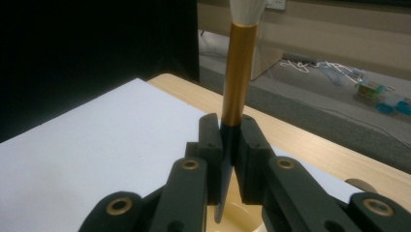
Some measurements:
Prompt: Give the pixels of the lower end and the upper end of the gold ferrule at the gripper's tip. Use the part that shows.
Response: x=229, y=125 and x=244, y=24

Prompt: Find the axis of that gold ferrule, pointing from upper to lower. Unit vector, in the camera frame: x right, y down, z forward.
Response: (-0.05, 0.82, 0.57)

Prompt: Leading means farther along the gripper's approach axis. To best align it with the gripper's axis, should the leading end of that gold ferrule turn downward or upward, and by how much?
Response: Turn it upward by 73°.

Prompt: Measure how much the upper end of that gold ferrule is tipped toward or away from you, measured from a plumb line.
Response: Away from me by 4°.

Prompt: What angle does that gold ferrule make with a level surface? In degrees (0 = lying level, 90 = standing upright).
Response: 84°.

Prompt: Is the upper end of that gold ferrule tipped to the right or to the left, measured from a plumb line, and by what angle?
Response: To the right by 4°.

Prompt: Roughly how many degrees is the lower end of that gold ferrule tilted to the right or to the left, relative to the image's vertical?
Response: To the left by 8°.

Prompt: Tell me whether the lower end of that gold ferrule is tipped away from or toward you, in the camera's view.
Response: Away from me.

